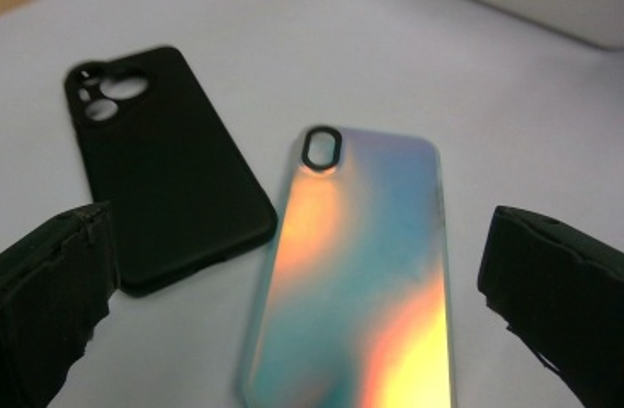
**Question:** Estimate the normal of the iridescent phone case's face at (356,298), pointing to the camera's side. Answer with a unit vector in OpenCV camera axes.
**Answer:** (0.07, -0.56, -0.82)

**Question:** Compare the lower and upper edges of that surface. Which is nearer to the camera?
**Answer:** Lower.

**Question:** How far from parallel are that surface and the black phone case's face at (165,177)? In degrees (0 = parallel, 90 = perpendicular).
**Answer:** 2°.

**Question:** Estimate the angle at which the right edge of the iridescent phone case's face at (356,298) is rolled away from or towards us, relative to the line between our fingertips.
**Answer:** Towards by 2°.

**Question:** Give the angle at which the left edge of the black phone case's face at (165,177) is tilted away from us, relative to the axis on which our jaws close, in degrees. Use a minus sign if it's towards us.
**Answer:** 1

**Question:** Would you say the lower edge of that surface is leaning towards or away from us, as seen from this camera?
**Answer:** Towards.

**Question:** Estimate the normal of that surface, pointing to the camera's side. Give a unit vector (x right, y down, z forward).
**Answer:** (0.09, -0.56, -0.83)

